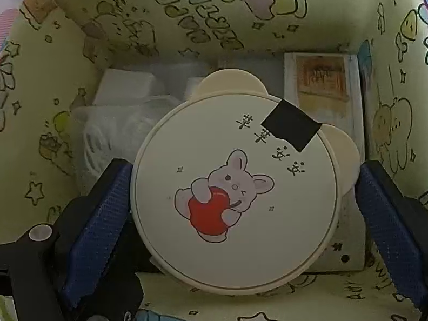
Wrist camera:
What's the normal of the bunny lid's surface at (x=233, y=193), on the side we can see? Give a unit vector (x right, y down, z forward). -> [-0.11, -0.23, -0.97]
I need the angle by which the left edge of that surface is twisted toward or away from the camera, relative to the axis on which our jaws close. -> away by 1 degree
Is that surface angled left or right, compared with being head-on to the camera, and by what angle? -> left by 3 degrees
